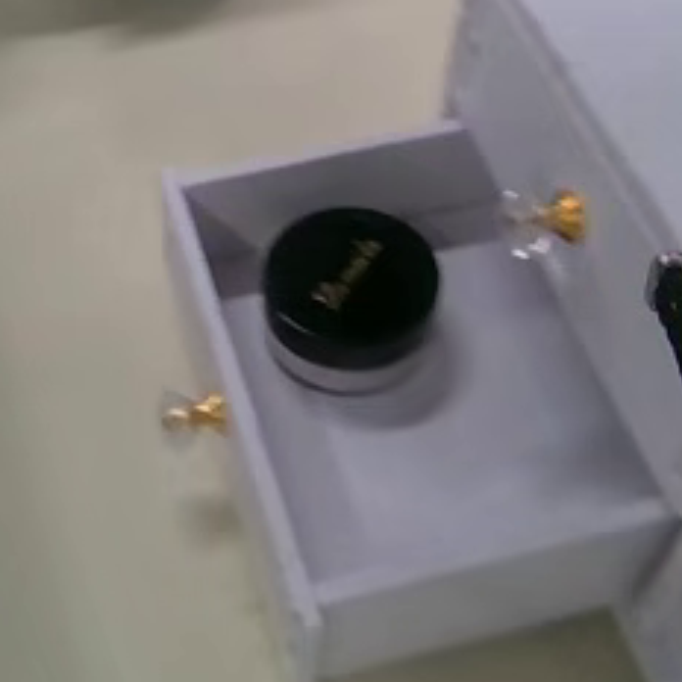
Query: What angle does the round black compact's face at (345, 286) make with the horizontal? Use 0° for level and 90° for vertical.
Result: 9 degrees
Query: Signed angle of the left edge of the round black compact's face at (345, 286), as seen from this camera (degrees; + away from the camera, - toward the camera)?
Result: -1
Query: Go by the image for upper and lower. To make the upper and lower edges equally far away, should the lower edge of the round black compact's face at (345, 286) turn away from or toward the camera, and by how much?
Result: turn it away from the camera by 32 degrees
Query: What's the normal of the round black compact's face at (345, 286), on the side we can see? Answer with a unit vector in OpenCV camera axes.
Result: (0.01, -0.49, -0.87)
